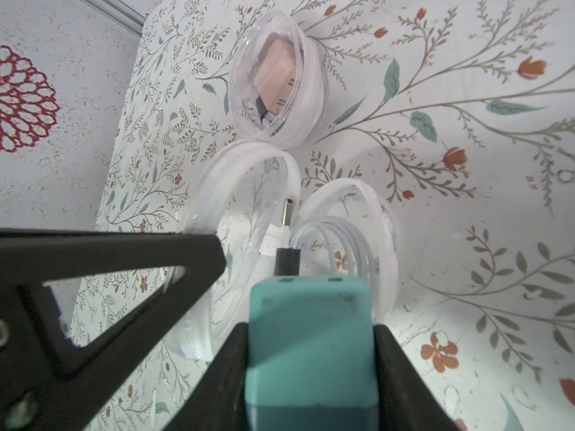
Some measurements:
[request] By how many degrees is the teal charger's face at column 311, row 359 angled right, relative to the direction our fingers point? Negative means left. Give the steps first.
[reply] Normal (right, down, forward): x=-0.06, y=-0.15, z=-0.99
Fingers: x=0.09, y=-0.52, z=0.85
Result: 2
